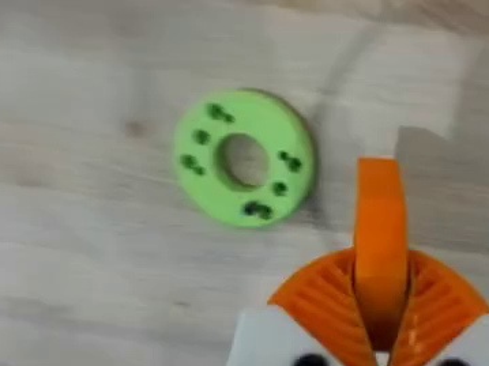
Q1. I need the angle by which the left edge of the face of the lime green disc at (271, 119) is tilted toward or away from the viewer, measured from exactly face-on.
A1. Away by 16 degrees

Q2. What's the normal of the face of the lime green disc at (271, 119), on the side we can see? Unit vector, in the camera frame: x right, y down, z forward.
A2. x=-0.32, y=0.22, z=-0.92

